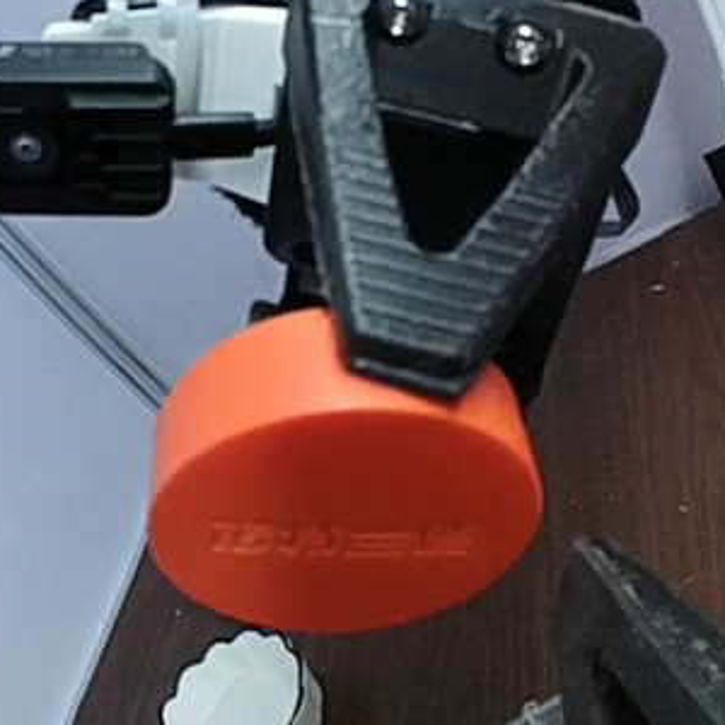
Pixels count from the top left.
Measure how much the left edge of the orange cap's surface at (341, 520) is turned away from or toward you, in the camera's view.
toward me by 4°
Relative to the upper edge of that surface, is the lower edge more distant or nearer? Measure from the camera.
more distant
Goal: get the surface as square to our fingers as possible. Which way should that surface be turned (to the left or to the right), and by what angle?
turn it to the right by 1°
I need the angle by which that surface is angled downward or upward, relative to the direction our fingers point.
0°
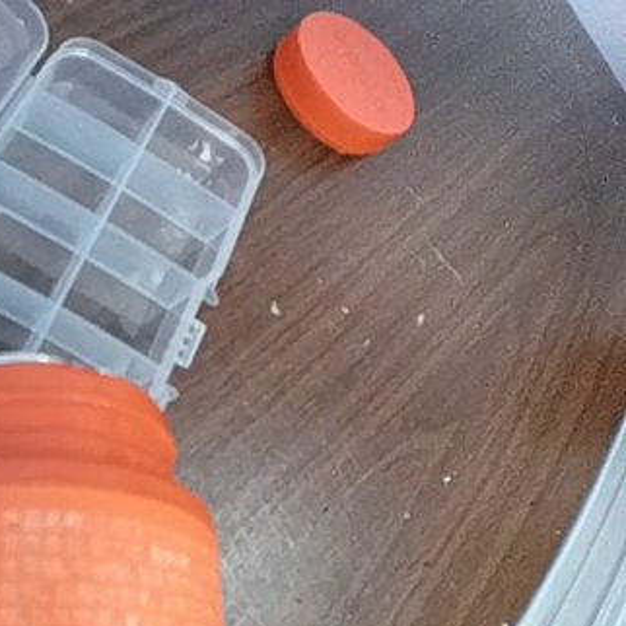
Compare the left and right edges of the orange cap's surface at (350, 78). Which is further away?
the right edge
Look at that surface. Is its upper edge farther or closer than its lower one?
farther
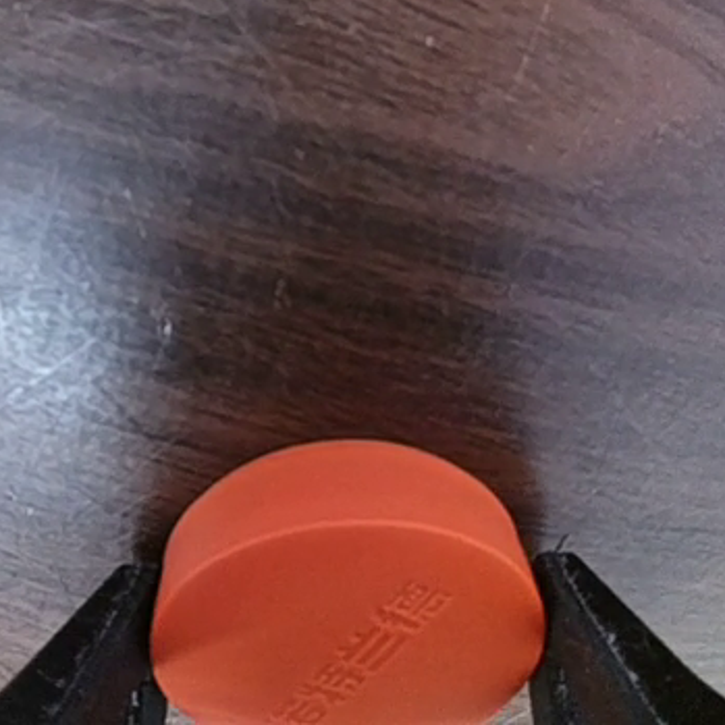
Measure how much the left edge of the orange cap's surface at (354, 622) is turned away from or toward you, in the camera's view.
toward me by 7°
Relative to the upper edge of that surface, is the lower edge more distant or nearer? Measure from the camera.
more distant
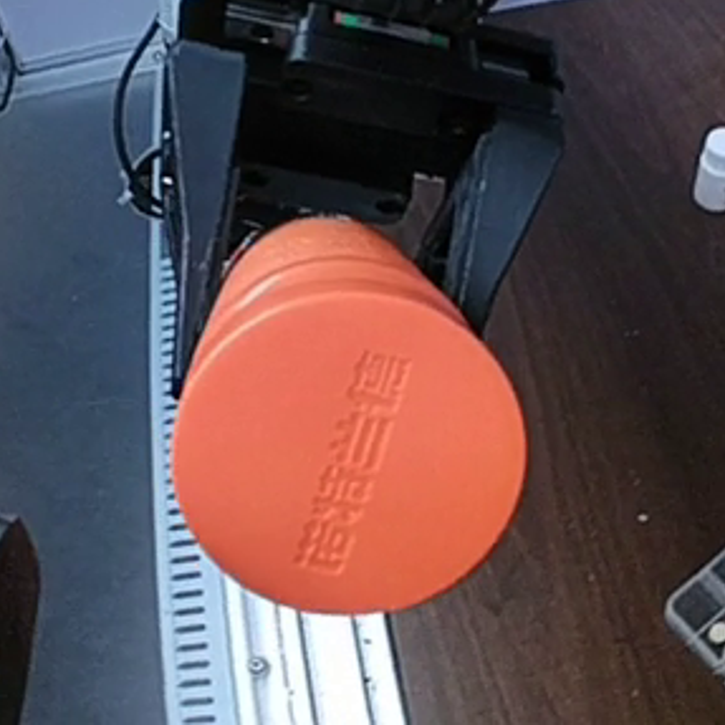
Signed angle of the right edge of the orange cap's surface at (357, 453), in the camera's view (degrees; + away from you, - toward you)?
5
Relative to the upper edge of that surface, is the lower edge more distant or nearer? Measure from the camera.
more distant
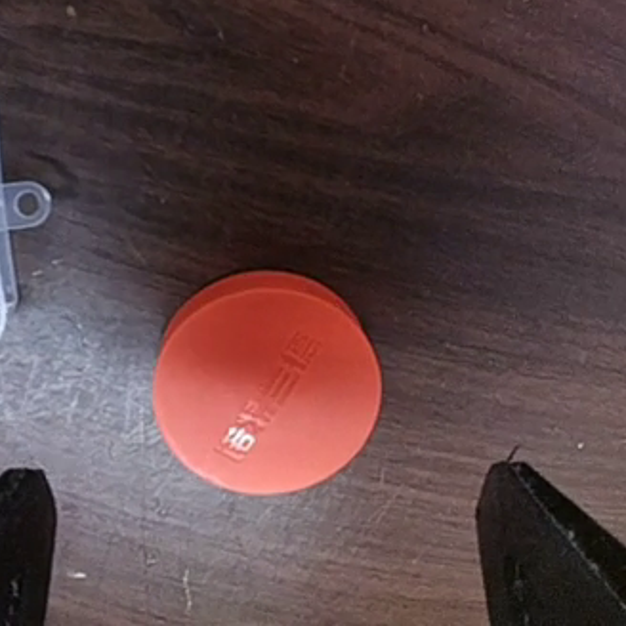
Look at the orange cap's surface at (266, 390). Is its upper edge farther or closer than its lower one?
closer
